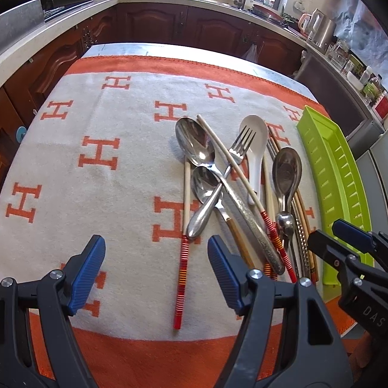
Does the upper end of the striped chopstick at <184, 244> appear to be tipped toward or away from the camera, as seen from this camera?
Away.
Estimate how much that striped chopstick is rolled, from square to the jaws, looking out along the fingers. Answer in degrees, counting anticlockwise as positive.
-7
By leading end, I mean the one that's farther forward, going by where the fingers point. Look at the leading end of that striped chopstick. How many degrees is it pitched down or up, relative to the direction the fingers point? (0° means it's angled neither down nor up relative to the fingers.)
49° up.
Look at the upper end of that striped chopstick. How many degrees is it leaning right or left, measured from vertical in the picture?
3° right.
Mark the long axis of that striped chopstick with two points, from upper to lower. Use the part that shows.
<187, 158> and <177, 329>
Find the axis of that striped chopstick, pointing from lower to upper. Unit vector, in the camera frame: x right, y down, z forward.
(0.01, -0.91, 0.41)
